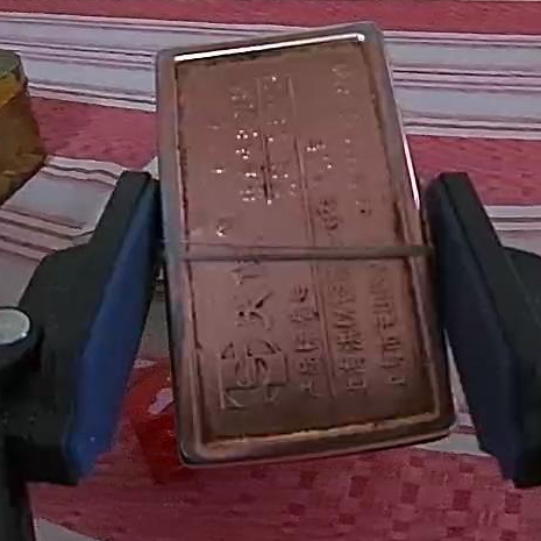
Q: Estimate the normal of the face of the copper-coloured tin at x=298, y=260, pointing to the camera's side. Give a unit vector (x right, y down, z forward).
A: (-0.07, -0.28, -0.96)
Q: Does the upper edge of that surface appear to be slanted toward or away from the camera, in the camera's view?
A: away
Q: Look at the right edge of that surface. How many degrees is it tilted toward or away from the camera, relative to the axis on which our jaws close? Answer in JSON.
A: {"direction": "toward", "degrees": 3}
